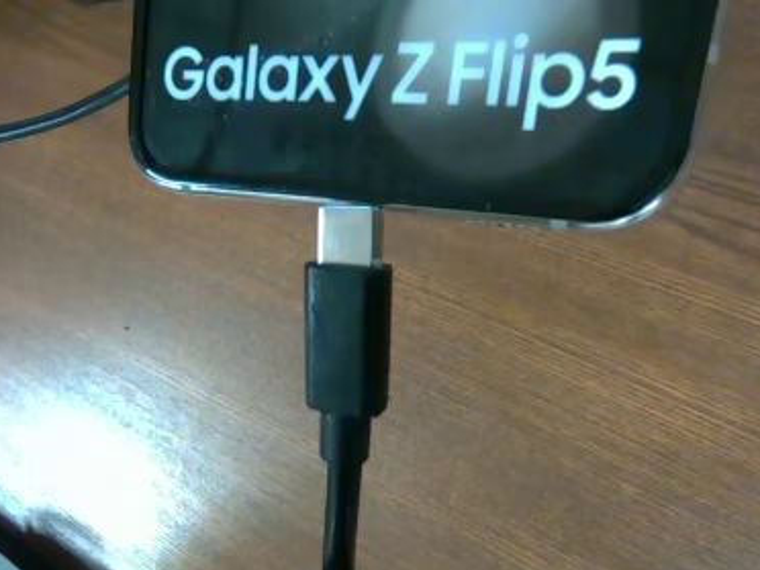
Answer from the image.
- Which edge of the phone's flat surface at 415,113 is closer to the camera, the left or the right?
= right
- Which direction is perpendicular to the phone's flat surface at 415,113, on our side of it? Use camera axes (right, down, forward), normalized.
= [-0.29, 0.04, -0.96]
